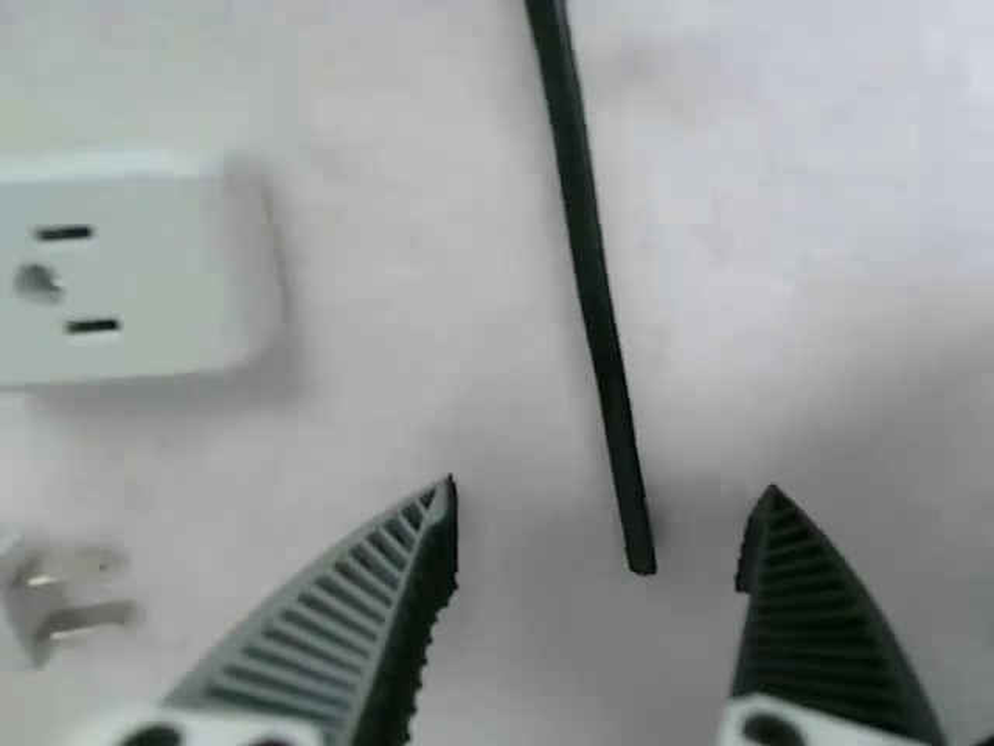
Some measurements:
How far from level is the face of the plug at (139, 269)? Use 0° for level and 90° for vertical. 1 degree
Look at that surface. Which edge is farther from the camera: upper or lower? lower
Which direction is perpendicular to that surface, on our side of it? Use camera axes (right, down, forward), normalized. [0.01, 0.50, -0.87]
